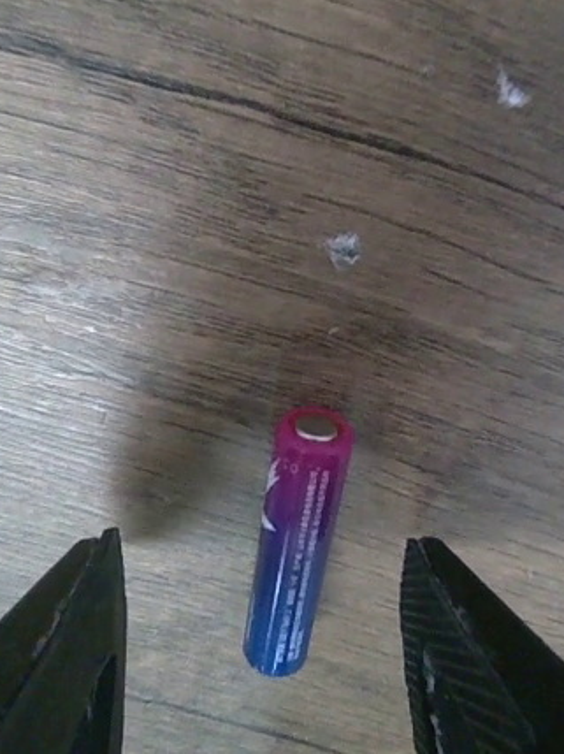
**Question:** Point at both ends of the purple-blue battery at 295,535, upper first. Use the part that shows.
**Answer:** 319,408 and 269,675

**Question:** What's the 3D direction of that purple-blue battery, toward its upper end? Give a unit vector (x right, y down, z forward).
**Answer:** [0.13, -0.86, -0.48]

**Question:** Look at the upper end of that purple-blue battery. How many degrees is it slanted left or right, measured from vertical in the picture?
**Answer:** Right by 10°.

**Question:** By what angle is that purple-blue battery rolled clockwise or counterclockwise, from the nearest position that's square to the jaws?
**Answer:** Clockwise by 8°.

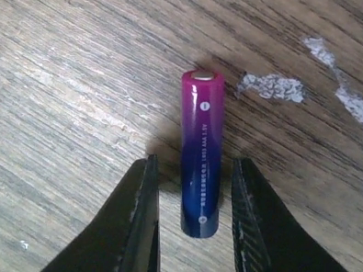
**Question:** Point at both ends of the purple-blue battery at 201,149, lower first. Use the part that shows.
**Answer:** 198,237 and 204,70

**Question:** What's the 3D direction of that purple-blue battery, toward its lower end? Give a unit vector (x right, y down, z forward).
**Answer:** [-0.01, 0.88, 0.47]

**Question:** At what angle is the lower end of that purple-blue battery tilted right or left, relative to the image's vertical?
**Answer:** Left by 2°.

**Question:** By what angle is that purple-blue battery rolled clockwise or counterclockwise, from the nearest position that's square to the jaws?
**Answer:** Clockwise by 2°.

